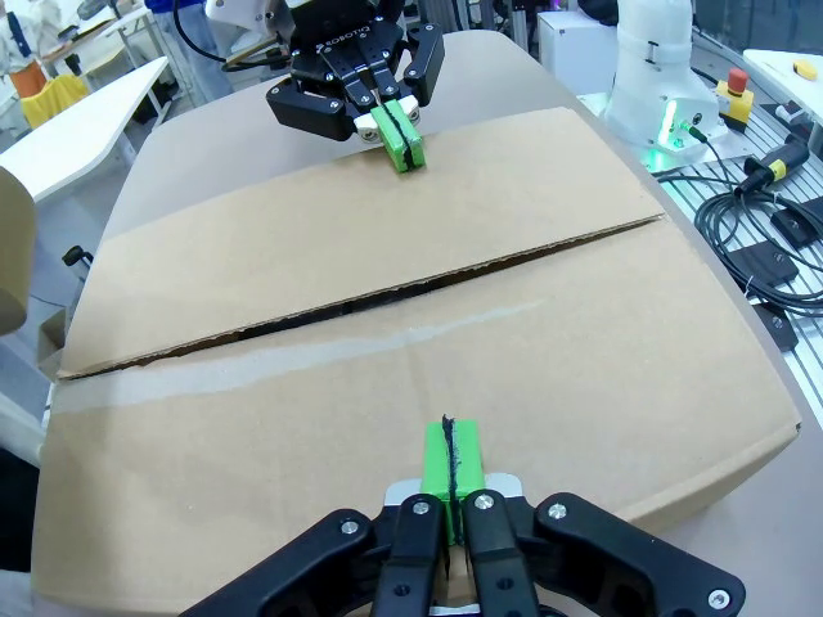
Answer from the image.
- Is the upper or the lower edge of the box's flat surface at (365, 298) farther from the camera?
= The upper edge
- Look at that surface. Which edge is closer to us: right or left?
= The right edge
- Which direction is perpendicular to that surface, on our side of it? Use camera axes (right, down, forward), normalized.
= (-0.16, -0.60, -0.79)
